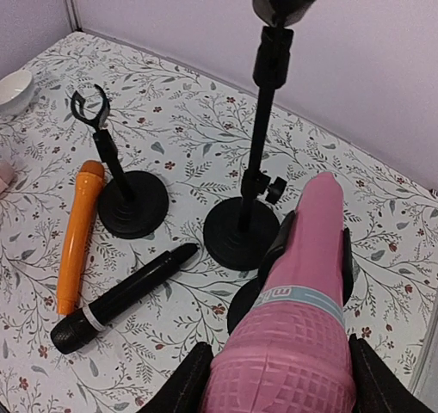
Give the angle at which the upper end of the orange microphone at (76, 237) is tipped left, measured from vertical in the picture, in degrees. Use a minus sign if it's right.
-12
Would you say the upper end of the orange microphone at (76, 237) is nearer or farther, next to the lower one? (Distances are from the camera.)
farther
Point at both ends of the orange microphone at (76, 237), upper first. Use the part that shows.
(97, 161) and (64, 315)
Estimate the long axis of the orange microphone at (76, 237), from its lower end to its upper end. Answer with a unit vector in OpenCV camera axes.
(0.07, -0.90, 0.42)
